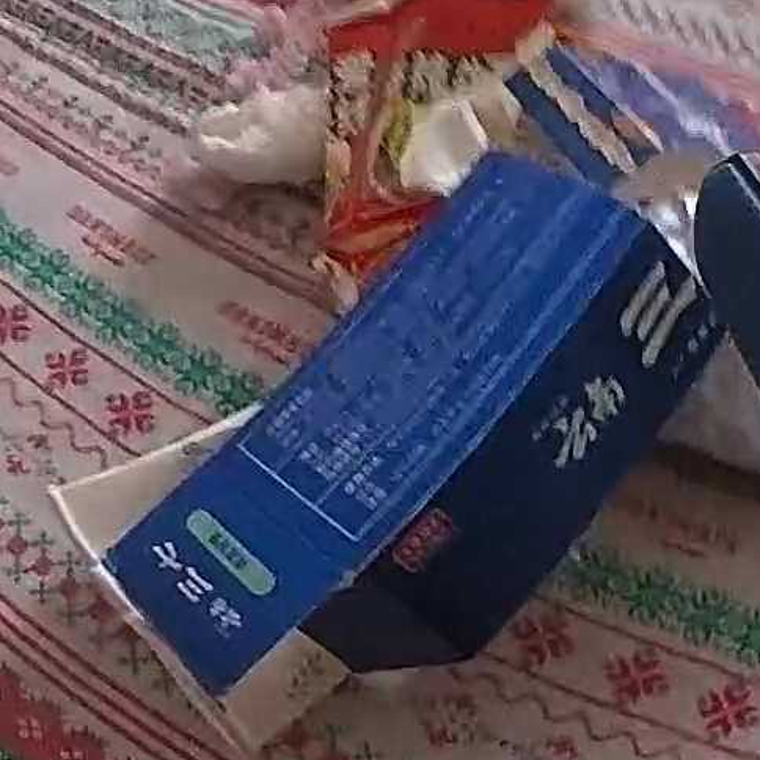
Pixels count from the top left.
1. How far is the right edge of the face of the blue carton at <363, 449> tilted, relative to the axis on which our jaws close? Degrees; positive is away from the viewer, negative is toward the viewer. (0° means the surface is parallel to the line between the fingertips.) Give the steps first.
Normal (right, down, forward): [-0.41, -0.53, -0.74]
Line between the fingertips: [1.00, -0.02, 0.09]
Result: -28
